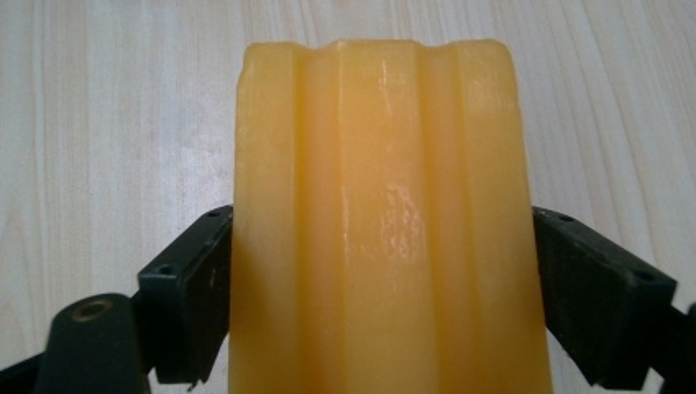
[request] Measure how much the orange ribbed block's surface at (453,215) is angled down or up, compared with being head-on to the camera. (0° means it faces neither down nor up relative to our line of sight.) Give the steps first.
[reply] Normal (right, down, forward): [0.00, -0.16, -0.99]
Result: 7 deg up
